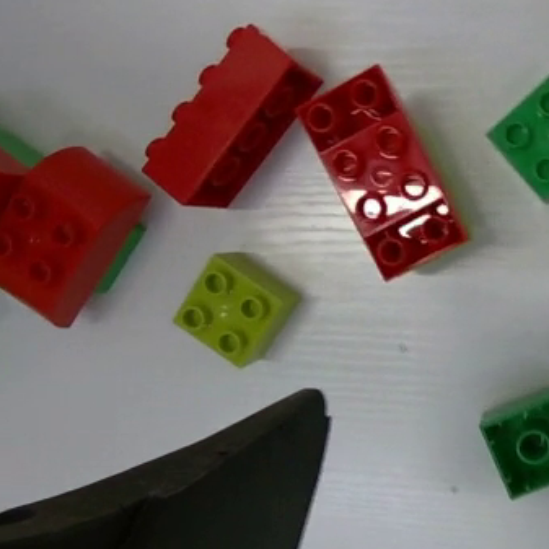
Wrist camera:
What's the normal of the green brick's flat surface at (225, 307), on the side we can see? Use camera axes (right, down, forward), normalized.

[-0.39, 0.07, -0.92]

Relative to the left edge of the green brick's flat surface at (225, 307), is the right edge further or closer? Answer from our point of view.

closer

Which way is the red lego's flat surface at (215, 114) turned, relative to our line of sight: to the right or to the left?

left

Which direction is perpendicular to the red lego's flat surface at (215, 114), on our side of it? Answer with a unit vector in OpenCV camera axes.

[-0.40, 0.07, -0.91]

